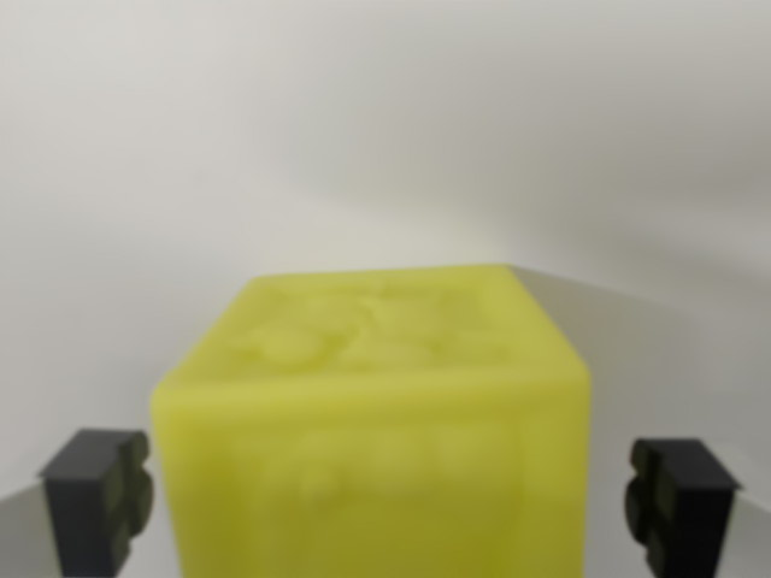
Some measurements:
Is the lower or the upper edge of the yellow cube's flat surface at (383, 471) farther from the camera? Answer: the lower edge
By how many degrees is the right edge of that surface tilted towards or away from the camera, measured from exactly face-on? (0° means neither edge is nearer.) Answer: 0°
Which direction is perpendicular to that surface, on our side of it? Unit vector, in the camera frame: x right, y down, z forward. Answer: (0.01, 0.25, -0.97)
